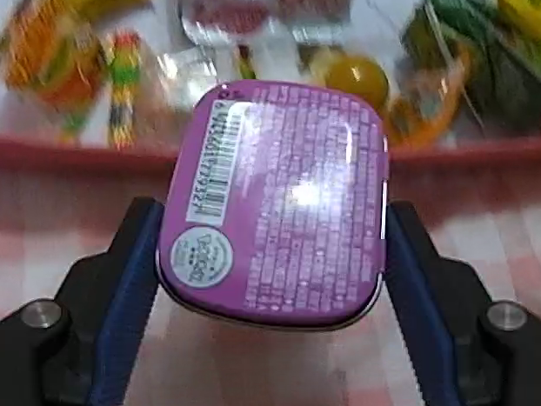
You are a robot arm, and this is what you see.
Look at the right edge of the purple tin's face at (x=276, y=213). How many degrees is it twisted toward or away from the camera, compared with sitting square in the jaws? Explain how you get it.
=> Normal (right, down, forward): (0.02, -0.44, -0.90)
Line between the fingertips: (1.00, 0.00, 0.02)
Result: 0 deg
